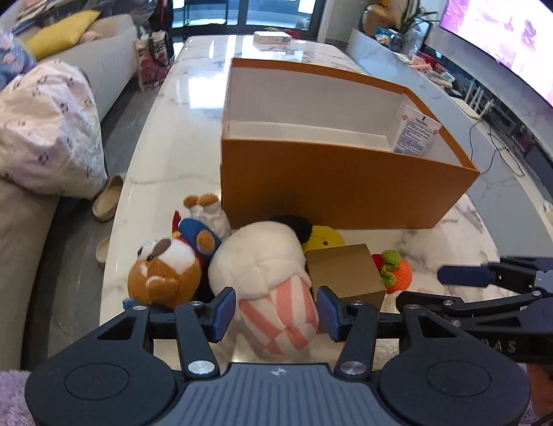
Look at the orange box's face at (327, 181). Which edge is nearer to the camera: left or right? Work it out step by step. Normal (right, down, forward): (0.09, 0.78, -0.62)
Result: The left edge.
